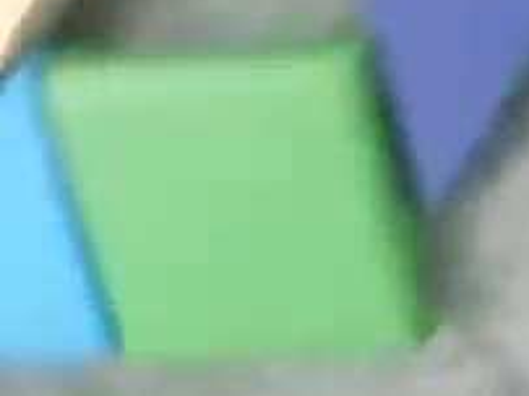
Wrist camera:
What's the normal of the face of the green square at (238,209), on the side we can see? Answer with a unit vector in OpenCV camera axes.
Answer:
(-0.37, 0.25, -0.90)
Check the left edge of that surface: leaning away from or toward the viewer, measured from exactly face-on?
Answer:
away
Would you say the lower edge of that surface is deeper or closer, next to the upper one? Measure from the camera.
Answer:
deeper
